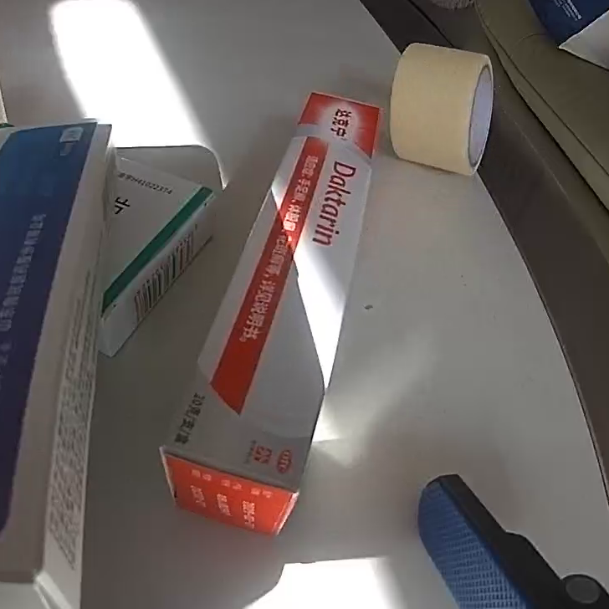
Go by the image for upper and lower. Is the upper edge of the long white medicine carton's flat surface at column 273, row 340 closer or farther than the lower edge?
farther

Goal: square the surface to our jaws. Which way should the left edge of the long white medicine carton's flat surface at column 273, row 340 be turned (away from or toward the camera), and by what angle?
turn it 1° toward the camera

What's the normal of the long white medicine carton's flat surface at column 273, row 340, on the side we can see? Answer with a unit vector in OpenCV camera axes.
x=0.15, y=-0.62, z=-0.77

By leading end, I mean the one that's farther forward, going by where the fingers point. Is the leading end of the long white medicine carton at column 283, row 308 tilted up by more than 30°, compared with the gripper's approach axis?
yes

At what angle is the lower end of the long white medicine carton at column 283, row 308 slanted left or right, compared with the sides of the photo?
18° left

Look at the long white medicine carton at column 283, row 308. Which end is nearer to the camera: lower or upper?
lower

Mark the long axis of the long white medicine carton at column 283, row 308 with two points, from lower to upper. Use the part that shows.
column 211, row 518 and column 345, row 97

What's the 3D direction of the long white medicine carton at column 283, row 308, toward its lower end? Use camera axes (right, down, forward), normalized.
x=-0.21, y=0.74, z=-0.64

